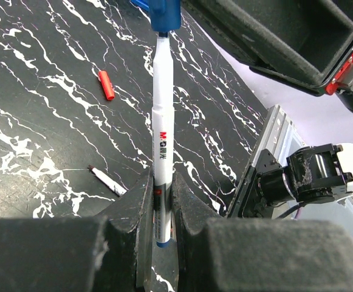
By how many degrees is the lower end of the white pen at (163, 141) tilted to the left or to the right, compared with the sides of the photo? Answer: 0 deg
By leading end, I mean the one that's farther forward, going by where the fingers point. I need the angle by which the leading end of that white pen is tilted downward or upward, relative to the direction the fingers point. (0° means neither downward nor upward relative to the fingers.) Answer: 70 deg upward
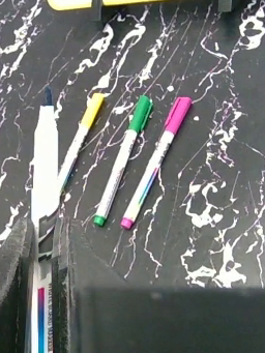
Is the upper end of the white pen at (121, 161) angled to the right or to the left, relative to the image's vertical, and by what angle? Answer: 21 deg to the right
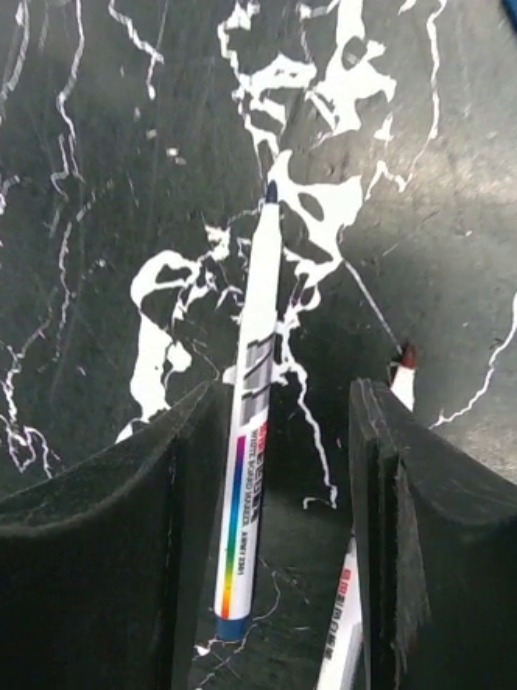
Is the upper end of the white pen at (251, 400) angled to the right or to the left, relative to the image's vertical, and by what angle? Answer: 5 deg to the right
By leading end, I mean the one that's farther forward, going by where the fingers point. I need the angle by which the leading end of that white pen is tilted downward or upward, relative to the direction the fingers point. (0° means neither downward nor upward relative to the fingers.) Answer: 44 deg upward
